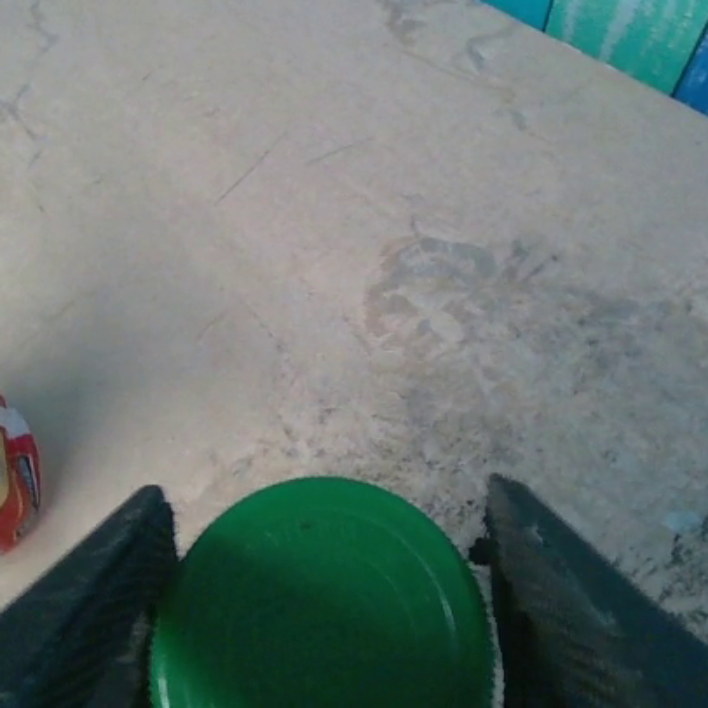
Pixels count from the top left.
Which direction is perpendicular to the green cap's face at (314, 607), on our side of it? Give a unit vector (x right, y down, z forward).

x=0.00, y=-0.43, z=-0.90

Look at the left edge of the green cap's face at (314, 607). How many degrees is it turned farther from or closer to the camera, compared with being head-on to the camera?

3 degrees farther.

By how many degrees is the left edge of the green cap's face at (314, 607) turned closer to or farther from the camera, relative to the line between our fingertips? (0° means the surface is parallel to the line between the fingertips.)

1 degree farther.

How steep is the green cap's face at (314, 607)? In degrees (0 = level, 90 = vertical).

2 degrees.

